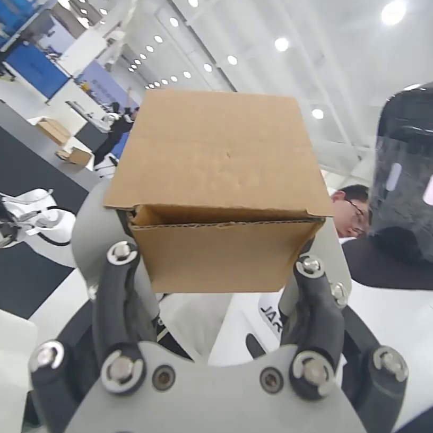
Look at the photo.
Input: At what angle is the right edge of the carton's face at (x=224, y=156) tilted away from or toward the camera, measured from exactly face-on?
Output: 6° away from the camera.
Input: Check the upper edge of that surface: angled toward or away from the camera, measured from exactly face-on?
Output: Away from the camera.
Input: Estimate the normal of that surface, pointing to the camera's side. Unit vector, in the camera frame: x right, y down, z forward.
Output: [0.05, -0.52, -0.85]
